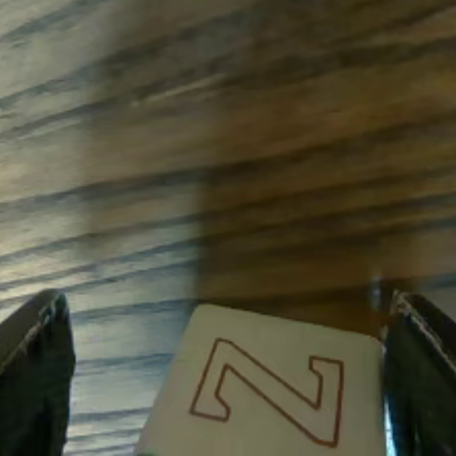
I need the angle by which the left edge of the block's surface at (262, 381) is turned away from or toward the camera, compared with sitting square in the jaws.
toward by 1 degree
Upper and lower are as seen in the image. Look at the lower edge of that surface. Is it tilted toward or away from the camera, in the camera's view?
toward
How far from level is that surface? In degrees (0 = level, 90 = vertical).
88 degrees
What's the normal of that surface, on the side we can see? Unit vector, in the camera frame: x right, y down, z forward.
x=0.03, y=-0.86, z=-0.50
